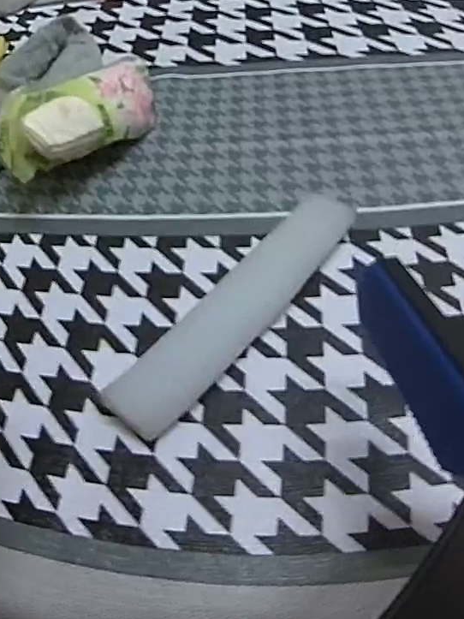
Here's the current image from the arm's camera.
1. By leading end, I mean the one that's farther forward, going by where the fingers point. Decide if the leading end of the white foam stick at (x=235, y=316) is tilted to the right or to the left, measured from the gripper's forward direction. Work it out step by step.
Ends: upper (x=340, y=199); lower (x=121, y=423)
Axis, lower to upper (right, down, forward): (0.64, -0.67, 0.38)
Fingers: (-0.16, -0.60, 0.79)
Result: Right.
